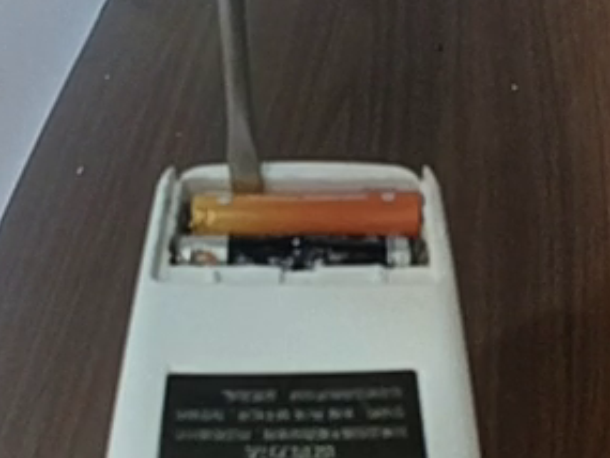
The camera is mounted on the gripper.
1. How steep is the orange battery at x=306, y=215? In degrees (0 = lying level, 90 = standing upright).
43 degrees.
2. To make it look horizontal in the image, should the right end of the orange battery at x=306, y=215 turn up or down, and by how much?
0 degrees.
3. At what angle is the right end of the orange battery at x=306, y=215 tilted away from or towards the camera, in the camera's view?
Away by 1 degree.
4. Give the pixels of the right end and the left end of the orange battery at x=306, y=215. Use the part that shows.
x=420, y=214 and x=191, y=216
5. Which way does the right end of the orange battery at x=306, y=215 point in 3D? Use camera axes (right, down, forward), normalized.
(1.00, -0.01, 0.01)
